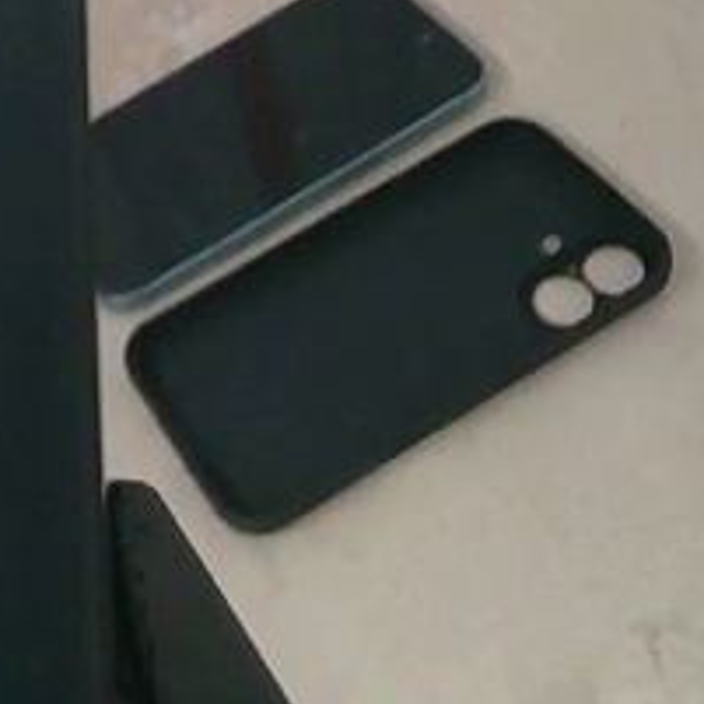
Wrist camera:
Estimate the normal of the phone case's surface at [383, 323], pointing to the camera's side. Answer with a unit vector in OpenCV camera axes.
x=-0.04, y=-0.46, z=-0.88

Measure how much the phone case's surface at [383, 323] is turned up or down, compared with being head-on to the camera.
Up by 29°.

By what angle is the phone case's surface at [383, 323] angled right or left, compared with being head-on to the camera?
Left by 2°.

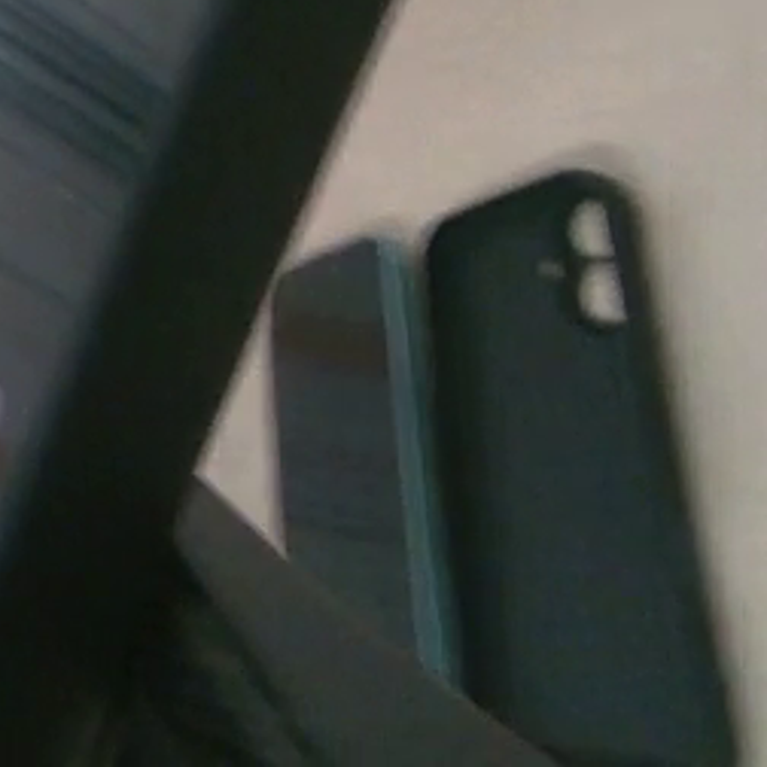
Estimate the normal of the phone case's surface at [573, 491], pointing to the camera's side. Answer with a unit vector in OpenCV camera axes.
x=-0.77, y=-0.12, z=-0.63

